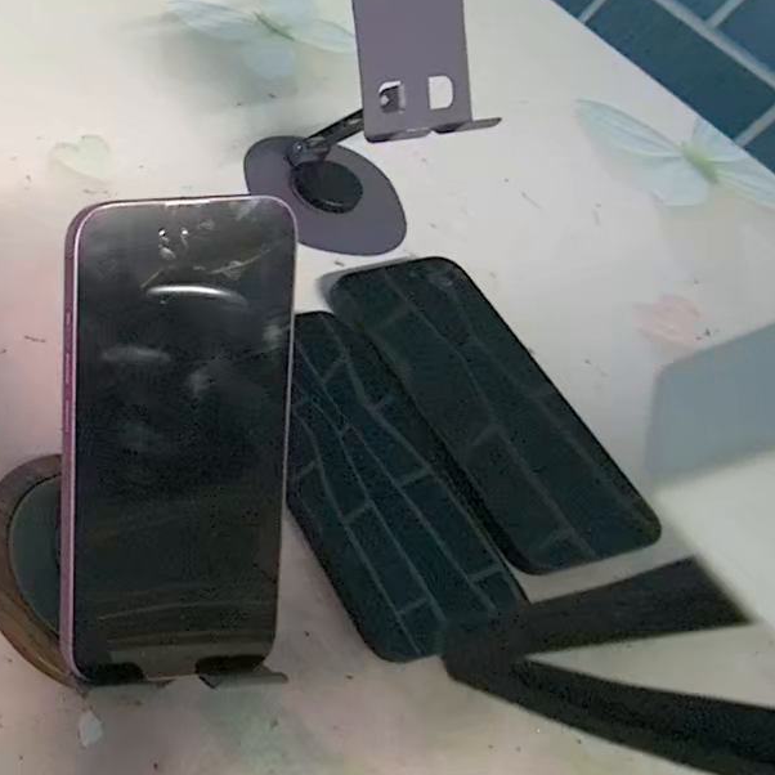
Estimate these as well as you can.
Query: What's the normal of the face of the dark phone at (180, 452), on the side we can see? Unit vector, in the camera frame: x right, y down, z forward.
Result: x=0.63, y=0.20, z=-0.75
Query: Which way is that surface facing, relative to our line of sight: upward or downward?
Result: down
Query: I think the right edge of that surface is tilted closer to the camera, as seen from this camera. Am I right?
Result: no
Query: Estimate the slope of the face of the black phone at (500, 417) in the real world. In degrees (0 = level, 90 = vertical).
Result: 2 degrees
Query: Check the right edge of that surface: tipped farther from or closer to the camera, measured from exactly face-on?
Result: farther
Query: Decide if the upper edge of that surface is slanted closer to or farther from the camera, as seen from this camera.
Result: farther
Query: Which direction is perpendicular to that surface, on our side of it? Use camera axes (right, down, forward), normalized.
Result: x=0.55, y=-0.51, z=-0.66
